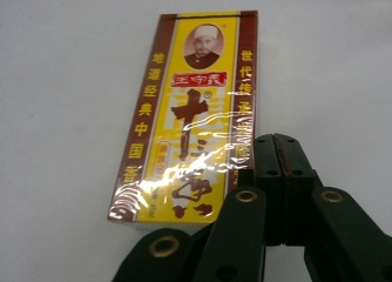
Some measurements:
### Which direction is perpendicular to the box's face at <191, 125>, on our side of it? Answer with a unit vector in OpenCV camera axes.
[-0.26, -0.43, -0.87]

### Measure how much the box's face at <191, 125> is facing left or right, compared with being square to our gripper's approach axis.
6° left

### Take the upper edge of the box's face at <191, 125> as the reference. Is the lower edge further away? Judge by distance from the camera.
No

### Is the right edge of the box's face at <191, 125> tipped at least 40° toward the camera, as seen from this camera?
No

